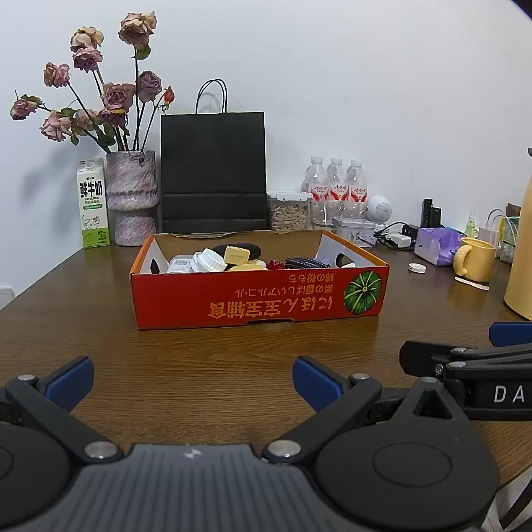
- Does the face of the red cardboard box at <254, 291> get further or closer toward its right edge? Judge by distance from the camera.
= Further
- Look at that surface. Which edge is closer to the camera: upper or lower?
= Upper
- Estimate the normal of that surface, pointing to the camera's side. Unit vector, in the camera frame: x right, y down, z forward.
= x=0.23, y=0.34, z=-0.91
